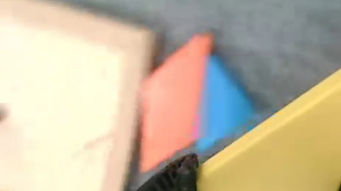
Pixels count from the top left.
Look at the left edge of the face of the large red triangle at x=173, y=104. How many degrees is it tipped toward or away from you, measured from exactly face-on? 14 deg away
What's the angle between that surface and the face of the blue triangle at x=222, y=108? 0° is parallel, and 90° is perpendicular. 2 deg
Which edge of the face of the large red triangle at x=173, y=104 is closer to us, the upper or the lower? Upper
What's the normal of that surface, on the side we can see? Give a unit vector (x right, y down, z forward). [-0.23, 0.34, -0.91]
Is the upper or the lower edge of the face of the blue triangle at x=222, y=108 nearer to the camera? Upper
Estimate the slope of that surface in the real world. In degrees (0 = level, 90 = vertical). 1 deg
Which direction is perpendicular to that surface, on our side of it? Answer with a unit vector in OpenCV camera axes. [-0.21, 0.31, -0.93]
